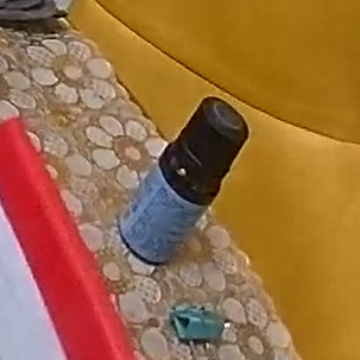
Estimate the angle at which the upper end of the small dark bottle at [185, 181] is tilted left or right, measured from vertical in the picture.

32° right

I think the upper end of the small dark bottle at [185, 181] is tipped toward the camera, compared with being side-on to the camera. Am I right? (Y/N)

Y

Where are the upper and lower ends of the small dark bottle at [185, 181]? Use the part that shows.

[230, 105] and [135, 255]

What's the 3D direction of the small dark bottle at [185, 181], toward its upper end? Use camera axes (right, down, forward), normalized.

[0.52, -0.73, -0.44]

